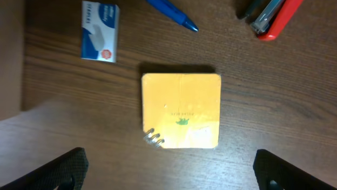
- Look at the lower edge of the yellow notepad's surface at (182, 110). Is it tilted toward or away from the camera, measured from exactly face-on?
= away
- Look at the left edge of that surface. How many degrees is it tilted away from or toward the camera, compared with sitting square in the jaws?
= toward by 4 degrees
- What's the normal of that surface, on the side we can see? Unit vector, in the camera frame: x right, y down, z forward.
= (0.05, 0.19, -0.98)
